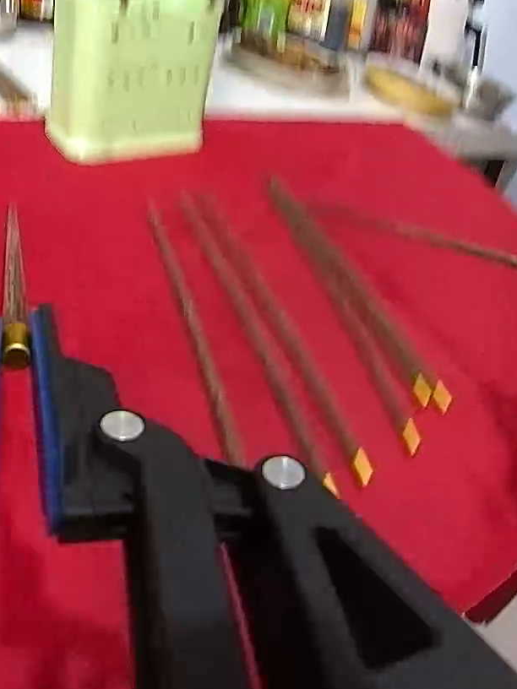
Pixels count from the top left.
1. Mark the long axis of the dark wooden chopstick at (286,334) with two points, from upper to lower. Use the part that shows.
(188,191) and (371,481)
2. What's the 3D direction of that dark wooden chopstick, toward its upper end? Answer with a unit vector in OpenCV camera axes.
(-0.44, -0.72, 0.53)
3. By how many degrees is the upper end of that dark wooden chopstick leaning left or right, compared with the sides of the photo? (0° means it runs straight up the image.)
Left by 32 deg
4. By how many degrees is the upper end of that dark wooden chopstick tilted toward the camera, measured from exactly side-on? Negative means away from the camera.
-36
